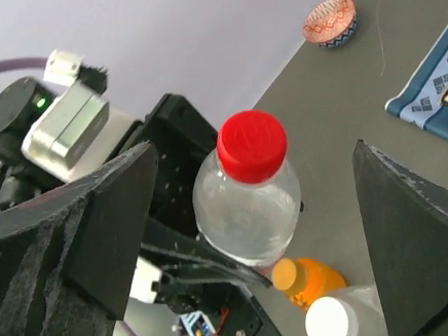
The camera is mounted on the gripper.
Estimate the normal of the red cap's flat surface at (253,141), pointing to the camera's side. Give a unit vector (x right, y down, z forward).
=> x=-0.10, y=-0.35, z=-0.93
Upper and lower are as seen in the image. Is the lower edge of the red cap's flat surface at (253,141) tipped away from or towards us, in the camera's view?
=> Towards.
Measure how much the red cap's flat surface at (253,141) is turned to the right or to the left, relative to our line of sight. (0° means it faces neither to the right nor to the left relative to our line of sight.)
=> Left by 2°.
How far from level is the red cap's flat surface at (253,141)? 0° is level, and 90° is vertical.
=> 37°.
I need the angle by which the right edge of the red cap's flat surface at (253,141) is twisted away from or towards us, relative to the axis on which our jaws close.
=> Towards by 2°.
